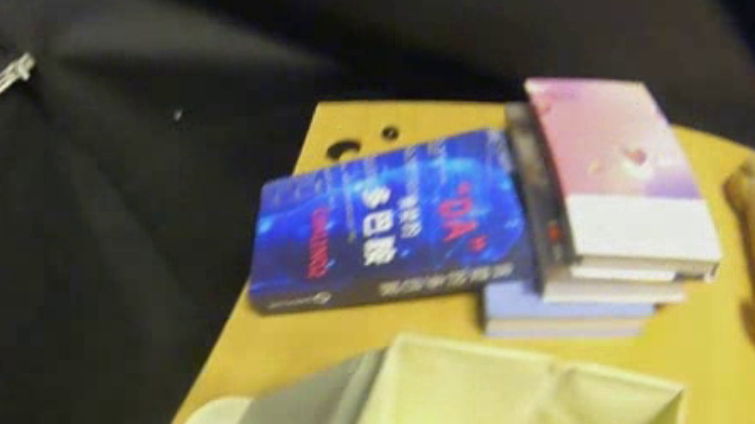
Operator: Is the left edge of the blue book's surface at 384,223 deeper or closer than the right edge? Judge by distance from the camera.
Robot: Deeper
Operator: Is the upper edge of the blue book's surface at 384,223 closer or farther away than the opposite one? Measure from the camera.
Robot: Farther away
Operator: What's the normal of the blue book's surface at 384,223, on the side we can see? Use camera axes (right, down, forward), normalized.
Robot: (-0.32, -0.66, -0.68)
